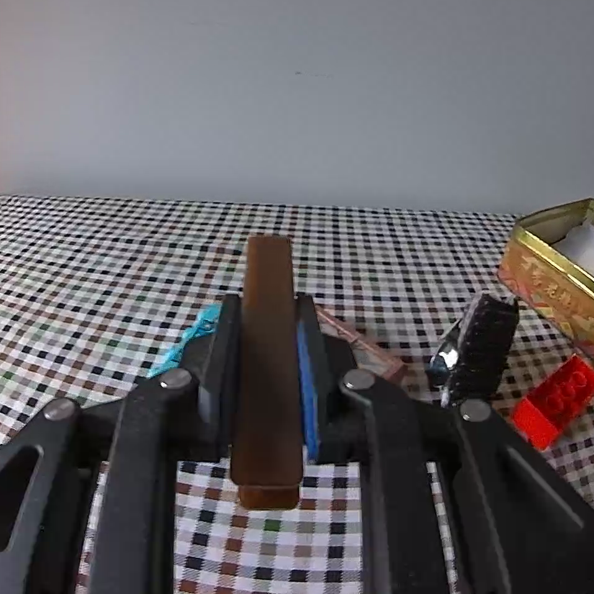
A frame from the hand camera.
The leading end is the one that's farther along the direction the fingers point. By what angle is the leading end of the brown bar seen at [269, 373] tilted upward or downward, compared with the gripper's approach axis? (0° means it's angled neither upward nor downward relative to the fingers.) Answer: Up by 19°.
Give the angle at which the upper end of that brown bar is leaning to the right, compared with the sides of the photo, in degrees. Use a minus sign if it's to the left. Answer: 1
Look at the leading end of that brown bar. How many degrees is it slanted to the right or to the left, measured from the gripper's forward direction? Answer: Right by 1°.
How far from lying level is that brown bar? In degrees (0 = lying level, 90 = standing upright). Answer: 7°.
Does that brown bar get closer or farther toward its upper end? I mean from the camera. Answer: Farther.
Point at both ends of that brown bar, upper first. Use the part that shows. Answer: [271, 236] and [266, 508]
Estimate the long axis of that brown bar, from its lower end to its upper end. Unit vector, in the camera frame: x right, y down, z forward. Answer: x=-0.04, y=-0.73, z=0.68
